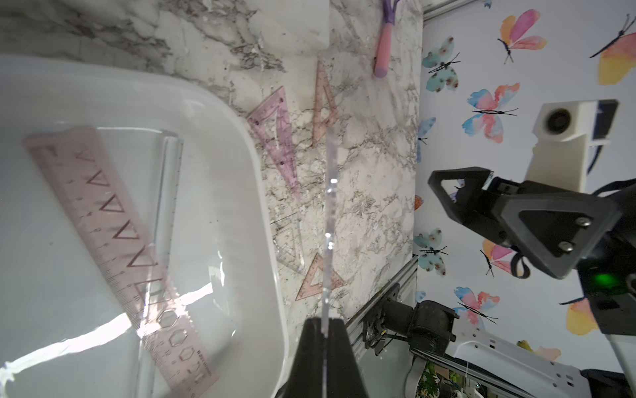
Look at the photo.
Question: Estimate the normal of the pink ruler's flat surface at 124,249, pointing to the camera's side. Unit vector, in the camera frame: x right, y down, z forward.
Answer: (0.77, 0.08, -0.63)

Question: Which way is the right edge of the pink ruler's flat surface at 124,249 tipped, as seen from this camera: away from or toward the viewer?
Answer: away

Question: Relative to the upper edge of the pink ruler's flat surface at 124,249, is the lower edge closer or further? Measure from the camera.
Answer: further

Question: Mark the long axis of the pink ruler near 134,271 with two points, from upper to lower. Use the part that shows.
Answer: 55,131 and 203,393

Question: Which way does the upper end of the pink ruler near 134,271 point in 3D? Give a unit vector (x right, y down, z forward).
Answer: (-0.19, -0.92, -0.34)

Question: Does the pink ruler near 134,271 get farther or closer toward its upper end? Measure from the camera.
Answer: closer

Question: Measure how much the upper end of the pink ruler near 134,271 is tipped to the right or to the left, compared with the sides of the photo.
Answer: 29 degrees left

